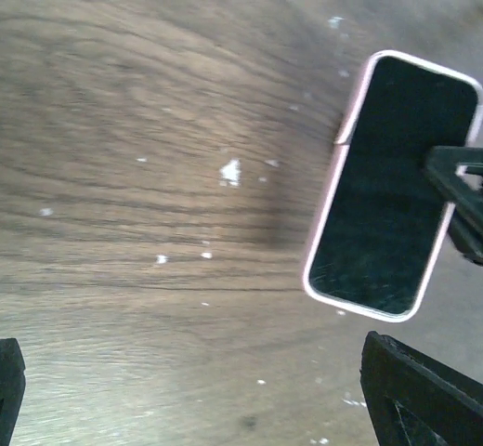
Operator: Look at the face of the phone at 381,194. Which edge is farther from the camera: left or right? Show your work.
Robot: Normal (right, down, forward): x=0.17, y=0.03, z=-0.98
Result: The right edge.
